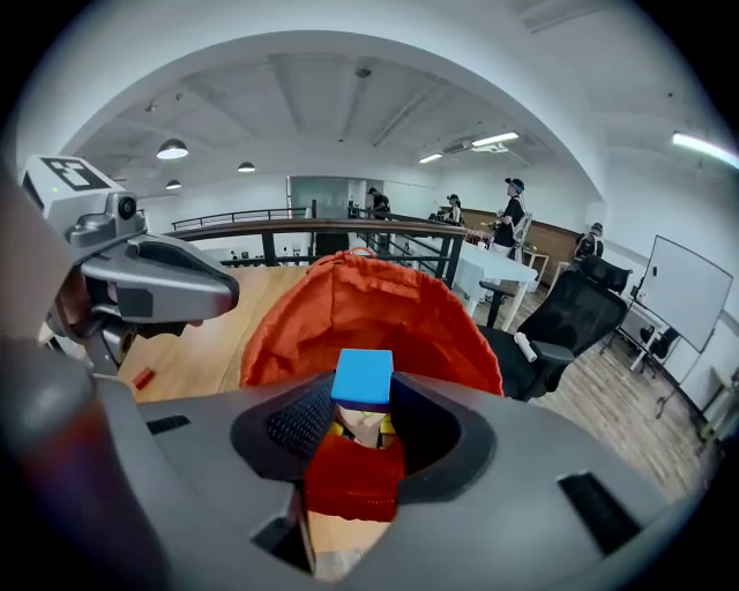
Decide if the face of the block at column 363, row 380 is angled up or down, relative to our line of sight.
up

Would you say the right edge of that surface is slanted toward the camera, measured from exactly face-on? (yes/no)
yes

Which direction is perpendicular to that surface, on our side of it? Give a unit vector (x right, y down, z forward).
(-0.14, -0.69, -0.71)

